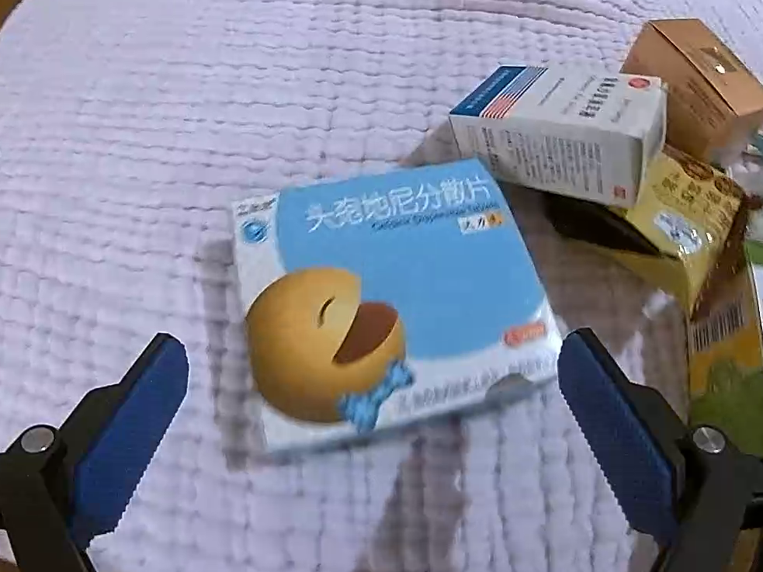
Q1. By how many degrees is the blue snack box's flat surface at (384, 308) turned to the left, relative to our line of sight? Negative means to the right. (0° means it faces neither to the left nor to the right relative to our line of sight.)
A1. -5

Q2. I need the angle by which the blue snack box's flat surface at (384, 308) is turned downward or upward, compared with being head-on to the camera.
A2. 20 degrees up

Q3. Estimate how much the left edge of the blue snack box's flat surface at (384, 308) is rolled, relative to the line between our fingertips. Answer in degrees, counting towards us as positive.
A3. 2

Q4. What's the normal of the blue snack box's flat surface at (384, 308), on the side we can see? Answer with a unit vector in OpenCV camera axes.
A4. (0.08, -0.38, -0.92)

